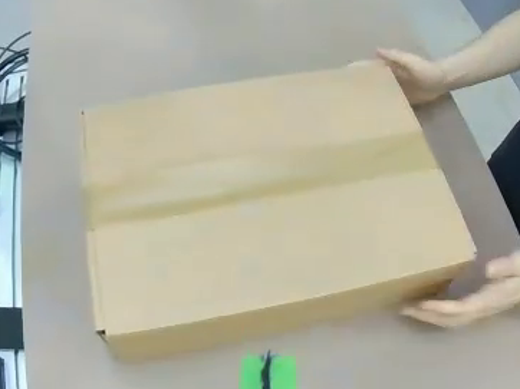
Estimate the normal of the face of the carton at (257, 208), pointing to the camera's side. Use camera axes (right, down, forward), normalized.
x=0.06, y=-0.53, z=-0.85

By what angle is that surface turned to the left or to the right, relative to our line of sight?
4 deg to the right

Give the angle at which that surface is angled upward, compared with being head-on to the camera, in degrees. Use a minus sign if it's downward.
30

